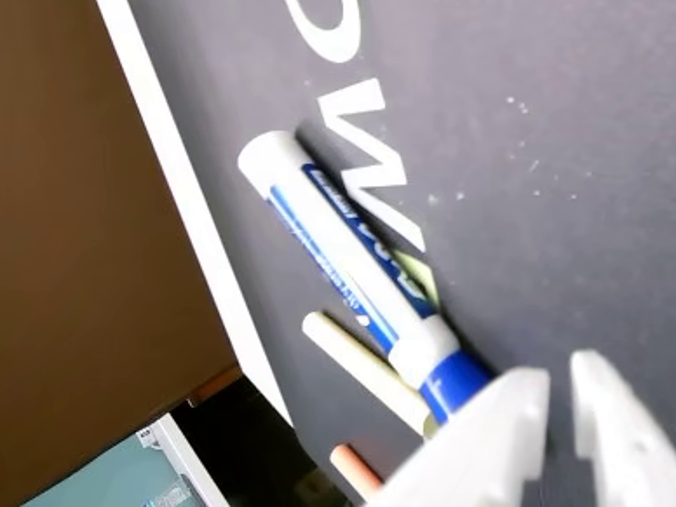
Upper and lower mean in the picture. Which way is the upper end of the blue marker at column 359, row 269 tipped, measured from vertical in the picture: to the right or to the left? To the left.
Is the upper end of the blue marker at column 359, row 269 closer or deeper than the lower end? Deeper.
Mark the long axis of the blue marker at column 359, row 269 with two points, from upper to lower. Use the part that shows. column 254, row 138 and column 465, row 403
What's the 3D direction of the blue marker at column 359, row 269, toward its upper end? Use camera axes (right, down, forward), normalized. x=-0.57, y=-0.72, z=0.41
